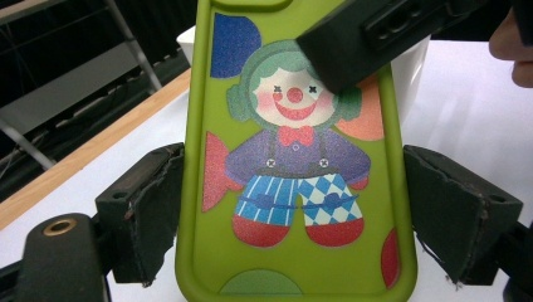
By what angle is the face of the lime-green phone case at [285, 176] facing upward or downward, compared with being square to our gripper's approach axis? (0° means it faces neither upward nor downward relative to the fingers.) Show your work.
Normal (right, down, forward): [0.02, -0.25, -0.97]
Fingers: [0.00, -0.30, 0.95]
Result: Up by 32 deg.
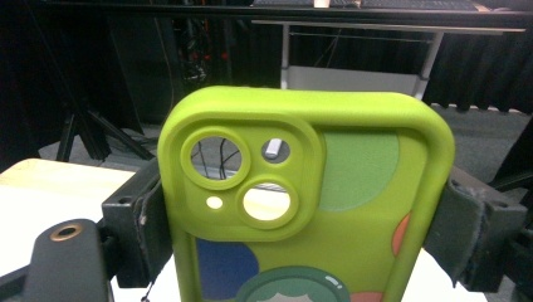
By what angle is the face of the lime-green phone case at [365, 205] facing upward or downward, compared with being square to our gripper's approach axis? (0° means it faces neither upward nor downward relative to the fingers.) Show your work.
Normal (right, down, forward): [0.02, 0.37, -0.93]
Fingers: [-0.01, -0.31, 0.95]
Result: Down by 4 deg.
